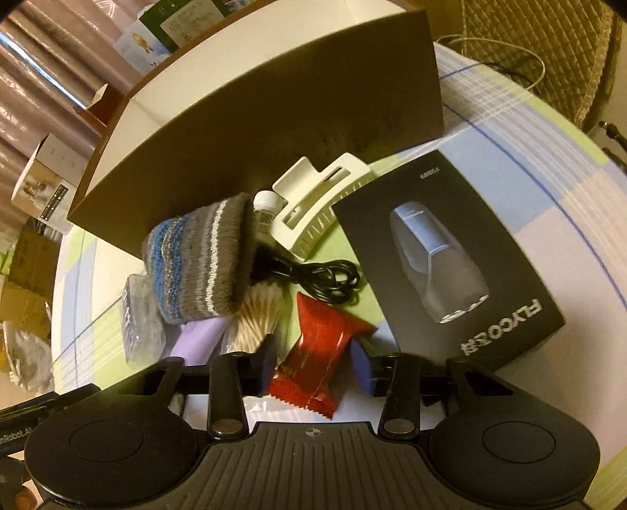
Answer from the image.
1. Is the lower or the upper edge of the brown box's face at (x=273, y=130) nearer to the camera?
the upper edge
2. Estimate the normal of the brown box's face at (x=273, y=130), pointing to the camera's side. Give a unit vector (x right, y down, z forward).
x=0.17, y=0.86, z=-0.47
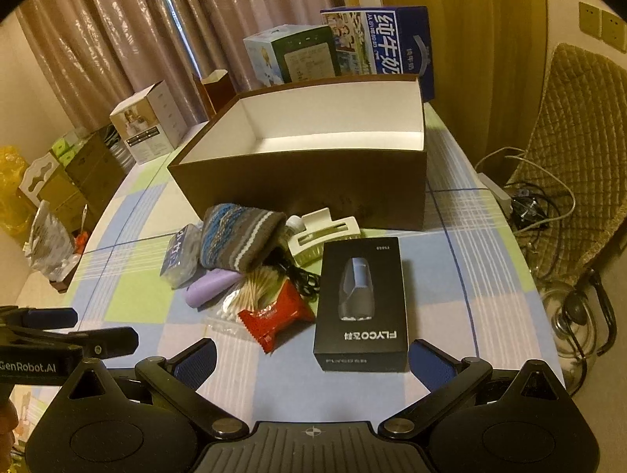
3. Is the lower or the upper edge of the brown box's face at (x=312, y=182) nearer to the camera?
the upper edge
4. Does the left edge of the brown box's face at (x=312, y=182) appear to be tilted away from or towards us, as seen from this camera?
away from us
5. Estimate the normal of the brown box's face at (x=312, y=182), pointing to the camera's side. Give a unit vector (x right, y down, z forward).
x=-0.26, y=0.76, z=-0.60
